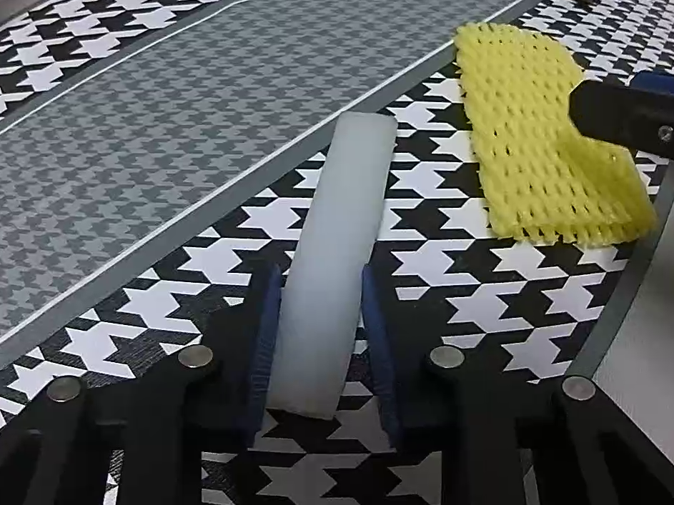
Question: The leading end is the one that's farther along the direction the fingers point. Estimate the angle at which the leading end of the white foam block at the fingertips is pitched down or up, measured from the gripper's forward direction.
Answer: 35° up.

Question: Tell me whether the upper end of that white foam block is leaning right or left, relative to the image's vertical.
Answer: Right.

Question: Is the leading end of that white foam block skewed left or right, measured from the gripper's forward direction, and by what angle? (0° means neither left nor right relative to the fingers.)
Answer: 16° right.

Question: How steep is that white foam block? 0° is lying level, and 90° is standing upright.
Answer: 1°.

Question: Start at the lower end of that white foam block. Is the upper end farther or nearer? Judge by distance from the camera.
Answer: Farther.

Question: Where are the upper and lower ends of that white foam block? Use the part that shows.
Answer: (369, 112) and (295, 414)

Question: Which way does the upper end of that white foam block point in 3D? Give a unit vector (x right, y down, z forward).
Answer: (0.21, -0.87, 0.46)

